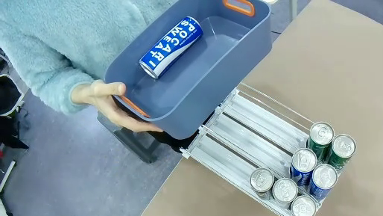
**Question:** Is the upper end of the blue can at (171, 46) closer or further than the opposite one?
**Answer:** Further.

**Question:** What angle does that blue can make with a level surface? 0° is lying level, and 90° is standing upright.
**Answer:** 0°.

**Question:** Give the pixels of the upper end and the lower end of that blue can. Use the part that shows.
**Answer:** (196, 21) and (147, 73)

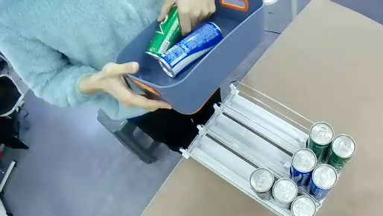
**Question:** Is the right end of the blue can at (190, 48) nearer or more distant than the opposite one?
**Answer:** More distant.

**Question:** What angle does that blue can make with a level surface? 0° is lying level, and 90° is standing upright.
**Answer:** 7°.

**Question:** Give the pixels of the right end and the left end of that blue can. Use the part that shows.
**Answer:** (218, 27) and (163, 70)

